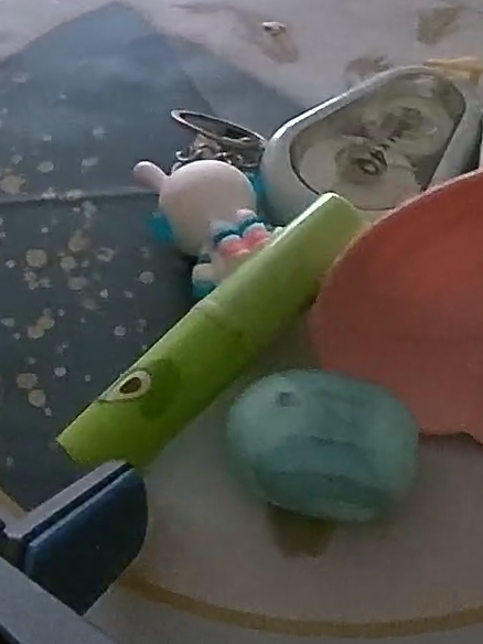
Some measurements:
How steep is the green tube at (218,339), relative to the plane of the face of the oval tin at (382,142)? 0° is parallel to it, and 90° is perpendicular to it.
12°
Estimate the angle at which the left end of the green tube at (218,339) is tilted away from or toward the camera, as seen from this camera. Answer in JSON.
{"direction": "toward", "degrees": 14}
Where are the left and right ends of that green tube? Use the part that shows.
(86,472) and (353,206)
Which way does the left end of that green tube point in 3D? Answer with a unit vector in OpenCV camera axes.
x=-0.69, y=0.68, z=-0.26
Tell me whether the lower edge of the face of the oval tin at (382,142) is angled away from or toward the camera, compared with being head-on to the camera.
toward
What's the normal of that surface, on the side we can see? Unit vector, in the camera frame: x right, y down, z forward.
x=0.05, y=-0.57, z=-0.82
